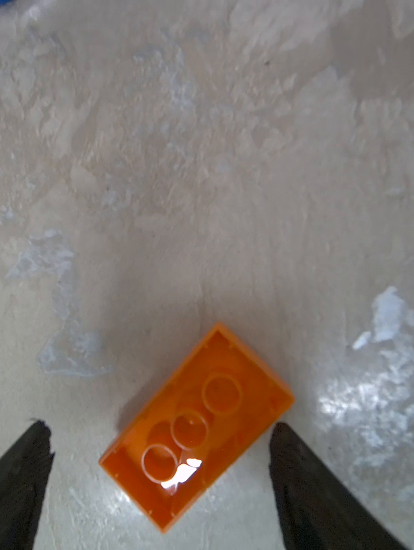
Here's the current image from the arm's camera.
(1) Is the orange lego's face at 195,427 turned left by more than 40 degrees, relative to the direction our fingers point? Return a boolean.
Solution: false
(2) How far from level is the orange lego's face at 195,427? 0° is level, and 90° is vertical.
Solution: 4 degrees
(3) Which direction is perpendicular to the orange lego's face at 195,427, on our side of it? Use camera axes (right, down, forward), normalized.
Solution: (-0.14, 0.05, -0.99)
